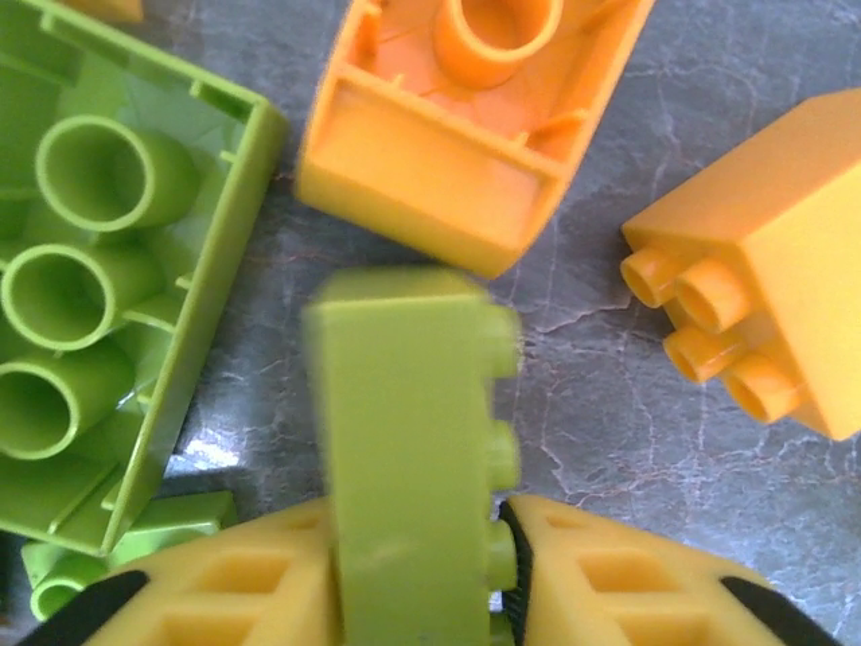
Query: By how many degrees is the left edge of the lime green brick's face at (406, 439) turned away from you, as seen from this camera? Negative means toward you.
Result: -5
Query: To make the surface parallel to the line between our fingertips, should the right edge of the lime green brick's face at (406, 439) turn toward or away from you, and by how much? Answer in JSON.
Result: {"turn": "toward", "degrees": 7}
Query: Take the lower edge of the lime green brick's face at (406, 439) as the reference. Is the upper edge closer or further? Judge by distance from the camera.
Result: closer
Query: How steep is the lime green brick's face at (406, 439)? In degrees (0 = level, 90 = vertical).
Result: 1°
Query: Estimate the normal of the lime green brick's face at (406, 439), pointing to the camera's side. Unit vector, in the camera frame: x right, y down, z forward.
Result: x=0.12, y=0.24, z=-0.96
